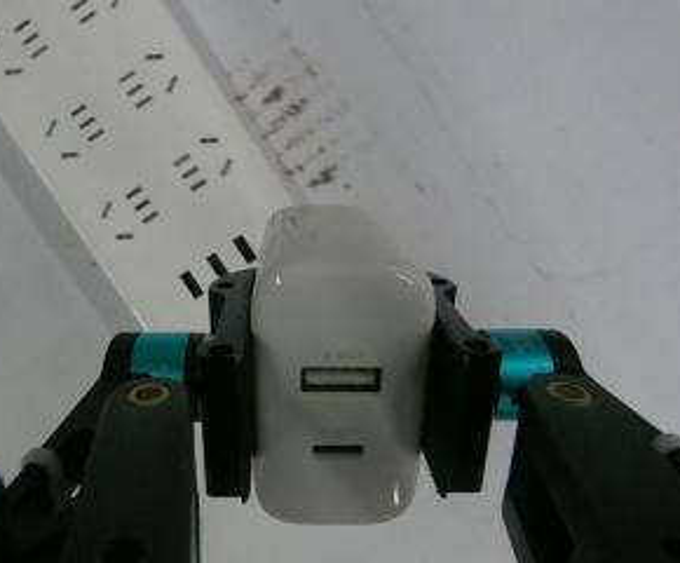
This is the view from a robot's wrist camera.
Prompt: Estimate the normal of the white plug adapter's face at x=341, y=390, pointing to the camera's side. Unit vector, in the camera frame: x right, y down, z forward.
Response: (0.13, 0.28, -0.95)

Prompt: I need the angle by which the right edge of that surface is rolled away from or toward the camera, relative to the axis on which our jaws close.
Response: 0°

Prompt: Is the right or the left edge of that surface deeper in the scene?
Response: the right edge

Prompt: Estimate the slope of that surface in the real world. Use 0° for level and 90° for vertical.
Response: 12°

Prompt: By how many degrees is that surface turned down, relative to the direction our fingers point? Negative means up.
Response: -2

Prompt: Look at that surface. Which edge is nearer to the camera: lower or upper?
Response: the upper edge

